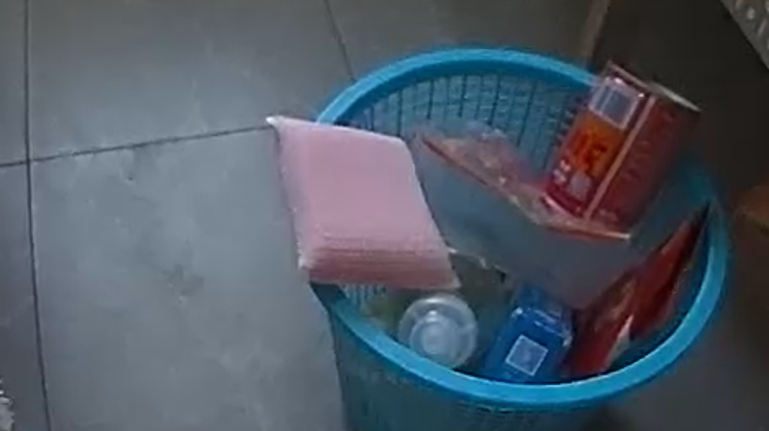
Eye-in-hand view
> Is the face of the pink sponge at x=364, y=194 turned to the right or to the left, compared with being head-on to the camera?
to the right
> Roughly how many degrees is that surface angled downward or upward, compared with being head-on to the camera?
upward by 41°
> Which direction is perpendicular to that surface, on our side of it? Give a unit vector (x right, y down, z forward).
(0.29, -0.61, -0.74)
